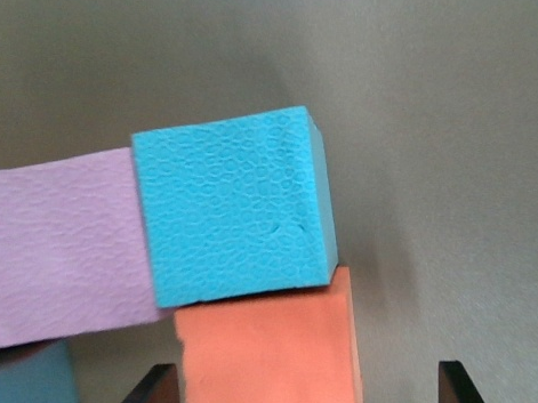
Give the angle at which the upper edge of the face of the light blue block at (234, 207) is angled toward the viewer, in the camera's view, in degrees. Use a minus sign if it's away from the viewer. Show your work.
Normal (right, down, forward): [-0.21, -0.04, -0.98]
Result: -1
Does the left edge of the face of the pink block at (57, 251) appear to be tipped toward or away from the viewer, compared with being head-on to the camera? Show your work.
Normal (right, down, forward): [-0.17, -0.01, -0.99]
Result: away
